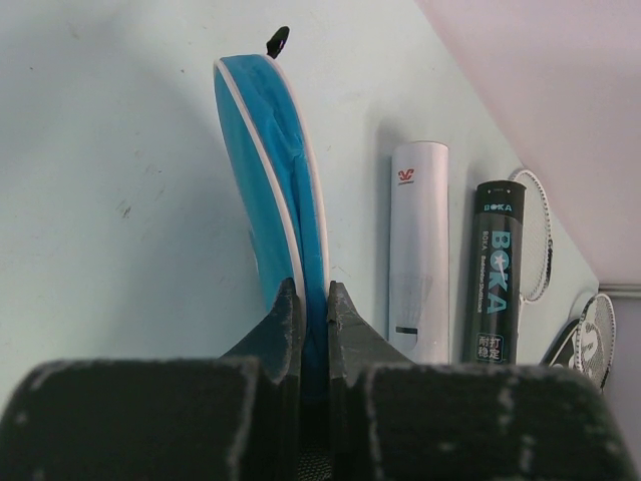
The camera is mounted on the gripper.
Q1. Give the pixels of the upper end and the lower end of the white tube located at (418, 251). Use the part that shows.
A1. (418, 141) and (418, 362)

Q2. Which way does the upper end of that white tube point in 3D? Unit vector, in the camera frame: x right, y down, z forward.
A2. (0.02, -1.00, 0.09)

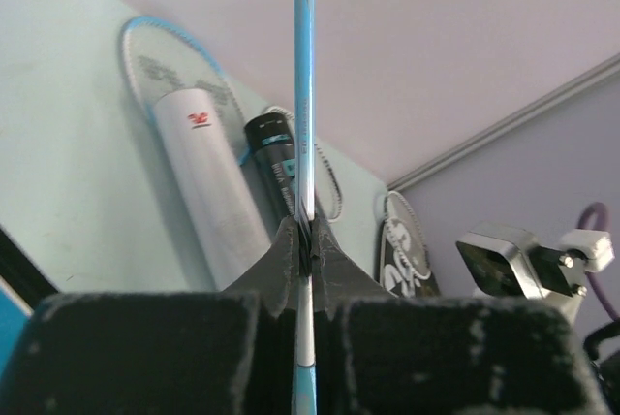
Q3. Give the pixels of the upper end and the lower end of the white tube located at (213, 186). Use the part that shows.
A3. (178, 91) and (248, 278)

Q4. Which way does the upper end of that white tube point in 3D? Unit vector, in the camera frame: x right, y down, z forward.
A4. (-0.39, -0.91, 0.13)

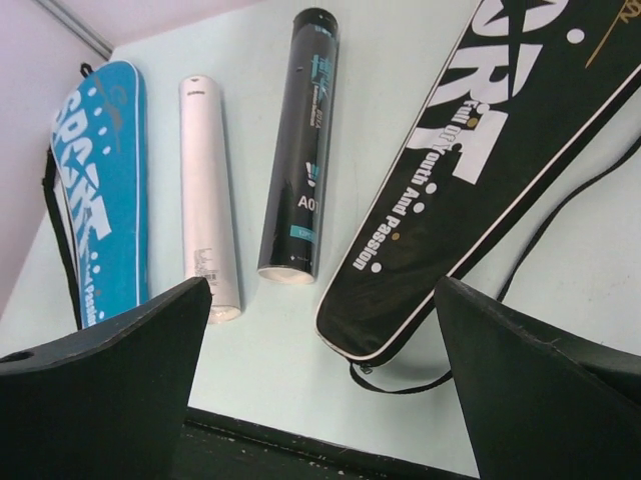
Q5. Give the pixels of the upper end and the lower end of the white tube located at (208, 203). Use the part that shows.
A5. (195, 75) and (221, 323)

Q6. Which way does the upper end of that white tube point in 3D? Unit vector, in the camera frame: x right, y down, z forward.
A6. (-0.22, -0.86, 0.45)

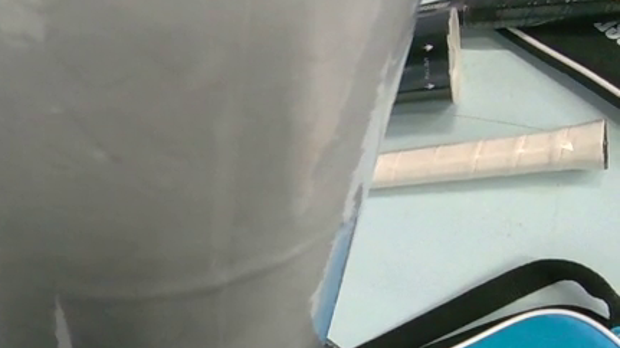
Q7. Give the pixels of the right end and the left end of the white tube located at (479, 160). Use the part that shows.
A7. (607, 144) and (371, 172)

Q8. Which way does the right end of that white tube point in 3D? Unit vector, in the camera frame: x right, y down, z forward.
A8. (0.92, -0.10, -0.38)

